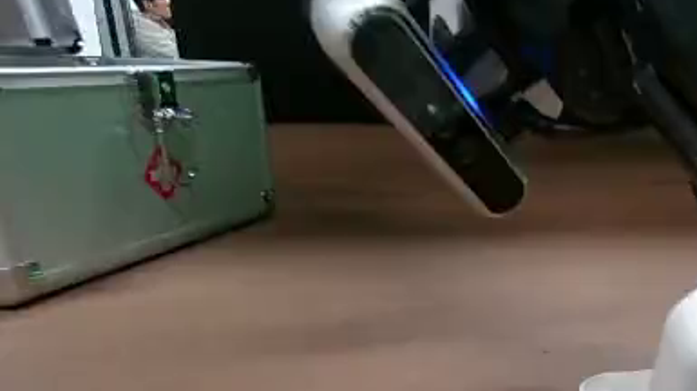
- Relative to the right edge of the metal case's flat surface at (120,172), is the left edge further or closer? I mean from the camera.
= closer
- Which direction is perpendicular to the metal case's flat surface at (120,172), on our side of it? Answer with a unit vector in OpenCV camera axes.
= [0.88, 0.07, -0.47]
